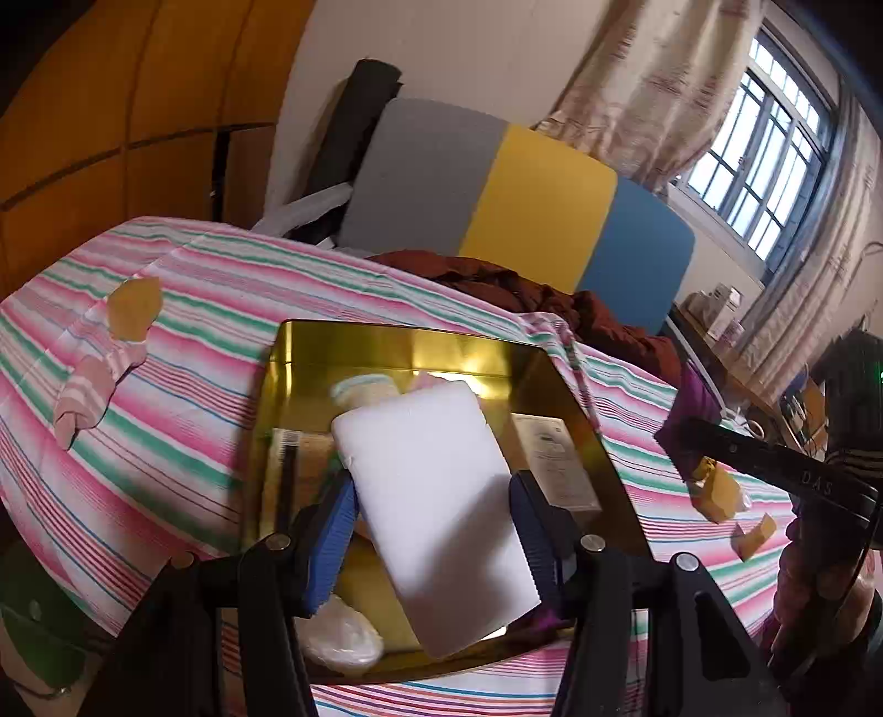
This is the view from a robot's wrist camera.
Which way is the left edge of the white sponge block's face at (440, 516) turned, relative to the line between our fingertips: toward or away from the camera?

Toward

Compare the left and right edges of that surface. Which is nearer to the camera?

Left

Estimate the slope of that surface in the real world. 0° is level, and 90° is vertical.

24°

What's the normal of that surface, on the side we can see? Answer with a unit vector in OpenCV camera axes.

x=0.18, y=-0.46, z=-0.87

